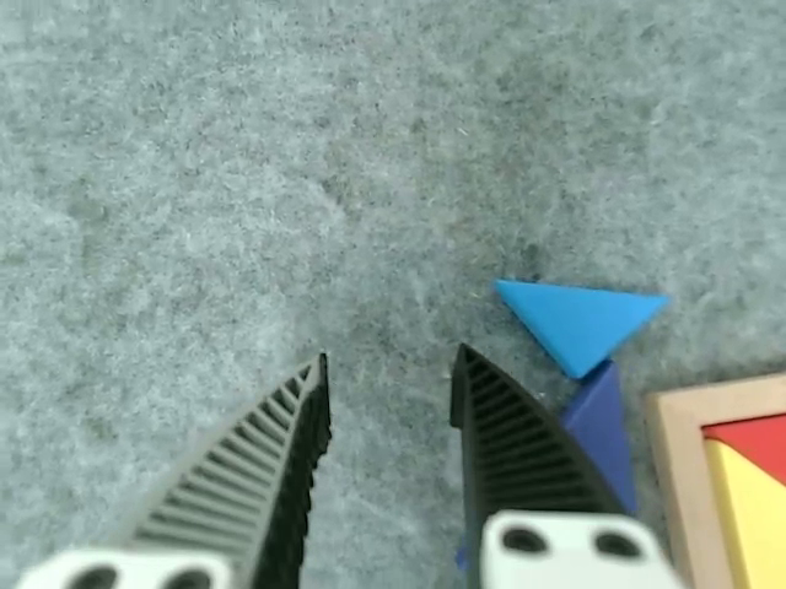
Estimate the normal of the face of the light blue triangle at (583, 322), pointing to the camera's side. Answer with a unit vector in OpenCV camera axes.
x=0.03, y=-0.15, z=-0.99
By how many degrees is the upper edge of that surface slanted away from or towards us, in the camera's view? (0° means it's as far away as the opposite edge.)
6° away from us
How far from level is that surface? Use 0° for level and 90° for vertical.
2°
